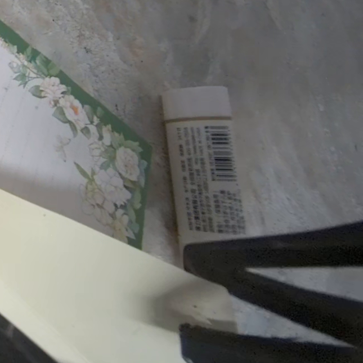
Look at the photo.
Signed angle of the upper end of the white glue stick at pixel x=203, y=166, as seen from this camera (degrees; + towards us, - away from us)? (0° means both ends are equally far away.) 0
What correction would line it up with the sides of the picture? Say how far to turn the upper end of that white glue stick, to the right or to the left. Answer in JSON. {"turn": "right", "degrees": 7}
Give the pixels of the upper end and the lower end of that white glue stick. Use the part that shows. x=193, y=87 and x=213, y=250
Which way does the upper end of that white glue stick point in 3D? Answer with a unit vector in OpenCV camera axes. [-0.04, -1.00, -0.03]
